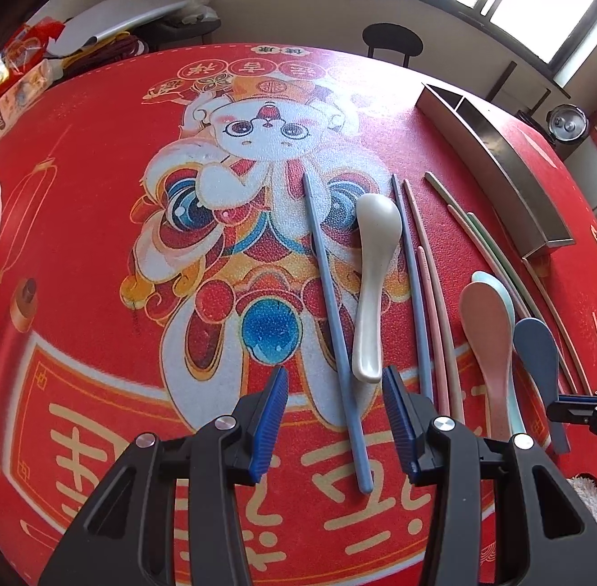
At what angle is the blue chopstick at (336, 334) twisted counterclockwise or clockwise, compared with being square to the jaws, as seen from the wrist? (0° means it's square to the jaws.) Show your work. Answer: Ends: upper (304, 173); lower (368, 493)
Axis, lower to upper (right, down, forward): (-0.15, -0.92, 0.36)
Fingers: (0.11, -0.24, 0.96)
Result: 13° CCW.
